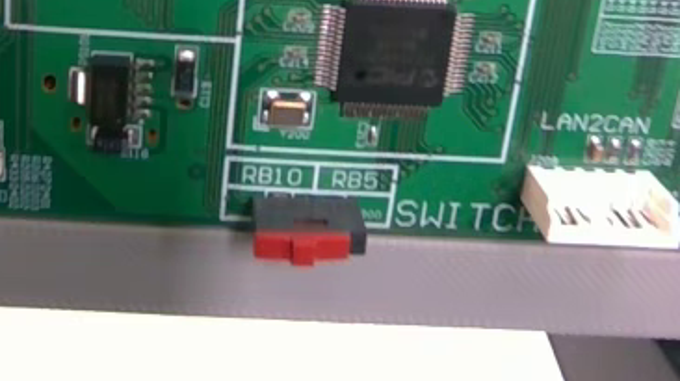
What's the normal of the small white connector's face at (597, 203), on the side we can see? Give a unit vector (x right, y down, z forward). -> (0.25, -0.34, -0.91)
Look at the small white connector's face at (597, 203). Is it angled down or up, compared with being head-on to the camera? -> up
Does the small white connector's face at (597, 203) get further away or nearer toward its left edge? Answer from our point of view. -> nearer
